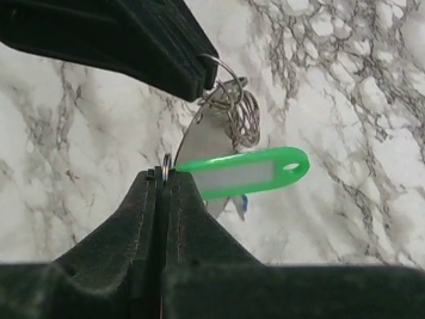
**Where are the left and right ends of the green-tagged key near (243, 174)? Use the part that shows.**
(178, 184) and (309, 163)

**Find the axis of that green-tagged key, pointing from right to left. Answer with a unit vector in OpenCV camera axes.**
(-0.98, 0.16, -0.09)

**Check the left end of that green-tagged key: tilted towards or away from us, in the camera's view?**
Towards.

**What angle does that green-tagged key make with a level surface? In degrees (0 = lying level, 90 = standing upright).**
3°.

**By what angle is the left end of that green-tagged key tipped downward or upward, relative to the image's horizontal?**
9° down.

